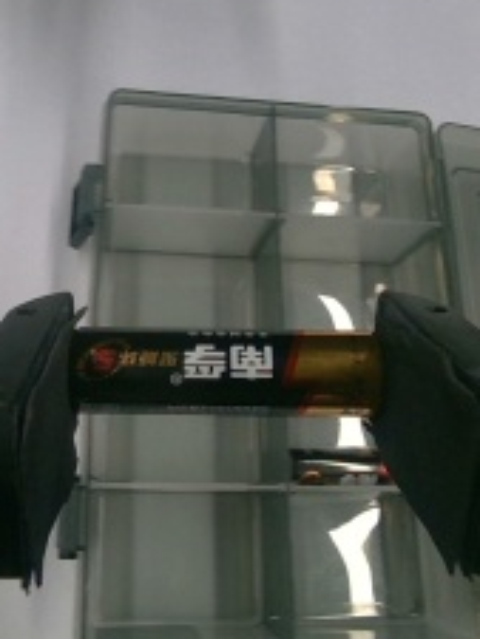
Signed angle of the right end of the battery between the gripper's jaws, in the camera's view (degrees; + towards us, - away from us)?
-4

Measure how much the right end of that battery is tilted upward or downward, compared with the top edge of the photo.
downward by 1 degree

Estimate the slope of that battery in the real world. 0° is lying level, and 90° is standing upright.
6 degrees

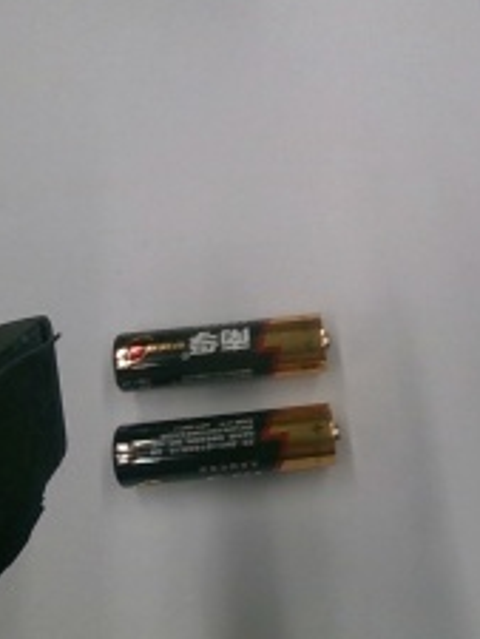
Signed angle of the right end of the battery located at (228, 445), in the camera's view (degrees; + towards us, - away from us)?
5

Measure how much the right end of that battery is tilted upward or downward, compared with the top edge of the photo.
upward by 7 degrees

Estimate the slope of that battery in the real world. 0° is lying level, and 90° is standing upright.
3 degrees

